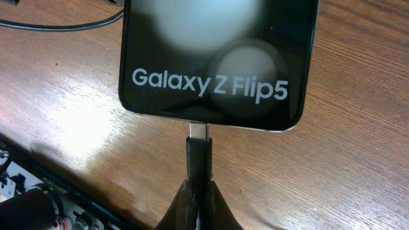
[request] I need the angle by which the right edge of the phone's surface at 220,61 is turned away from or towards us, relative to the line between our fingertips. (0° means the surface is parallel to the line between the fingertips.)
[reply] towards by 9 degrees
